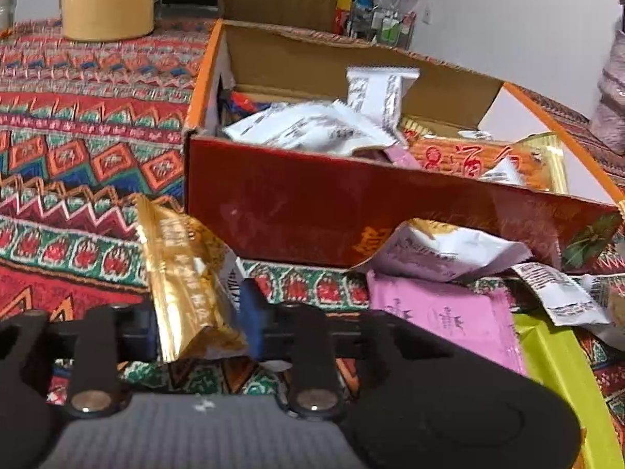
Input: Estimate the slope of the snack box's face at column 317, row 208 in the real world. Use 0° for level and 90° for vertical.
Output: 86°
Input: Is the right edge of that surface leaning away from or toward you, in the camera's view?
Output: away
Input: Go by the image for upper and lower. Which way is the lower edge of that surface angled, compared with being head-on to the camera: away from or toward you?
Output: away
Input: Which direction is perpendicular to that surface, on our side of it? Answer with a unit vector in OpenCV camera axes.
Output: [0.09, 0.73, -0.67]
